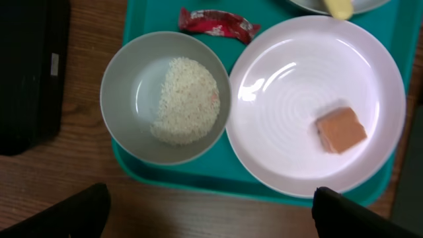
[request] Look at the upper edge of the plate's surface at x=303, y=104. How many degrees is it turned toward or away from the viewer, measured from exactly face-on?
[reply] 0 degrees
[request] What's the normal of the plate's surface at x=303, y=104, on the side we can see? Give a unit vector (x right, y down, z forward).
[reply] (-0.02, 0.06, -1.00)
